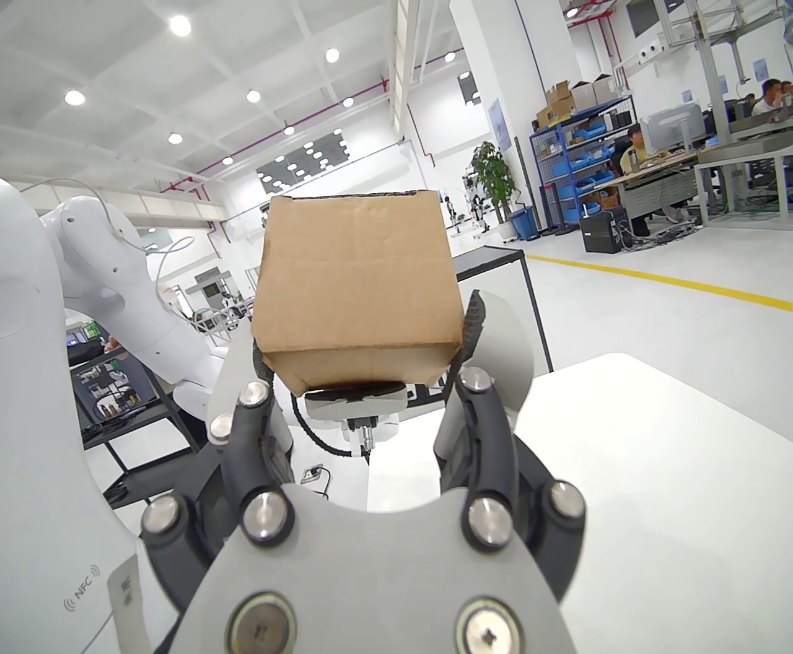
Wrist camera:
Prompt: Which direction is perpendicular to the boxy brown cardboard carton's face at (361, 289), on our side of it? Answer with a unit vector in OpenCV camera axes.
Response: (0.06, -0.36, -0.93)

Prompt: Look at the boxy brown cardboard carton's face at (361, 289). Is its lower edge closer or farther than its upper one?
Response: closer

